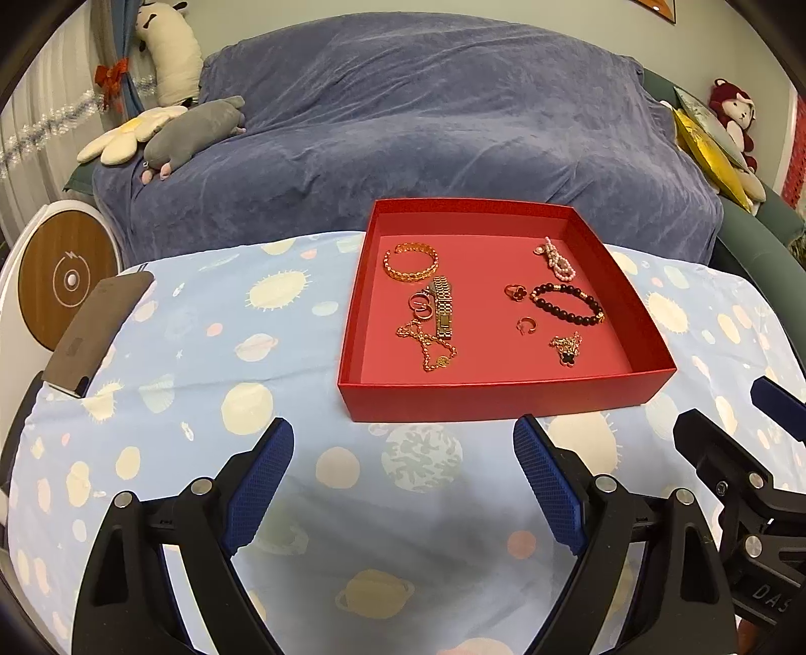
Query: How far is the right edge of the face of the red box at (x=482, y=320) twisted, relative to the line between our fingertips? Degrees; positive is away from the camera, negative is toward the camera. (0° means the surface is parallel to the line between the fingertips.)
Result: -4
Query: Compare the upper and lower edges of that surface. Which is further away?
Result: Upper
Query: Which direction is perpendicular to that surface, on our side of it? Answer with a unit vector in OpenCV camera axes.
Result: x=-0.05, y=-0.66, z=-0.75
